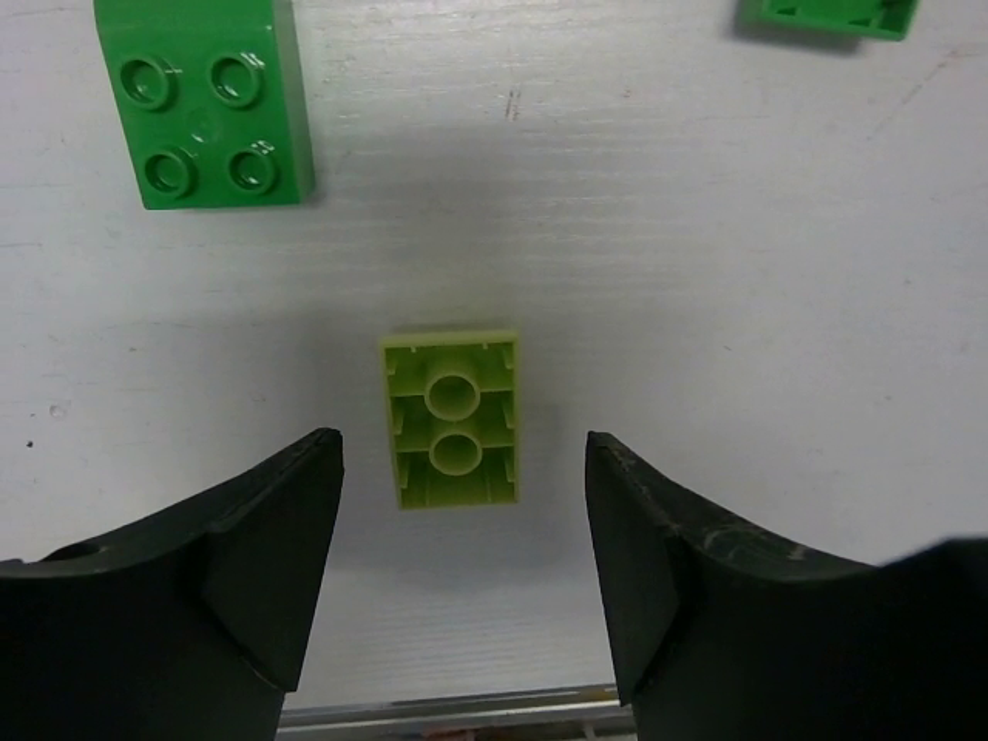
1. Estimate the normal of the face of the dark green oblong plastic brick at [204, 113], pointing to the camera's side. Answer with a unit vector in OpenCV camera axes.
[0.16, 0.46, -0.87]
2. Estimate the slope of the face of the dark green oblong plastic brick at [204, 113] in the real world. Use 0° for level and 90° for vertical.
5 degrees.
